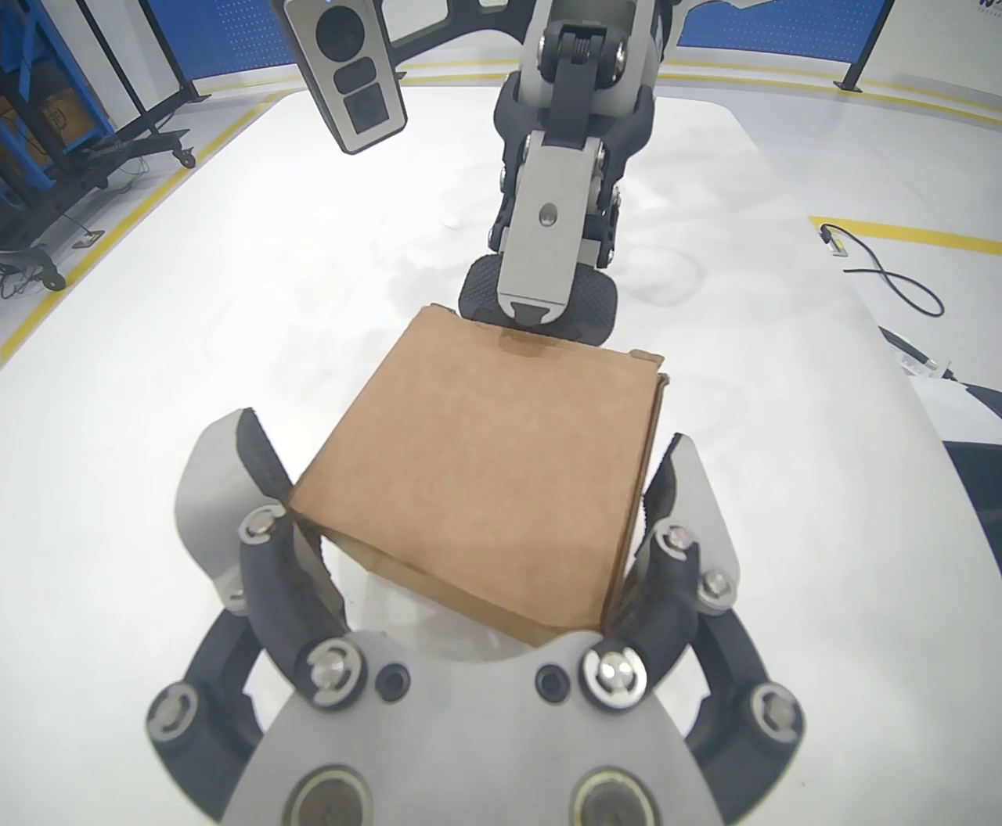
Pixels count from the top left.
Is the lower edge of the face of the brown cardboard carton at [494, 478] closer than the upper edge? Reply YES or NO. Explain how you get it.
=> Normal (right, down, forward): (0.07, -0.56, -0.83)
Result: YES
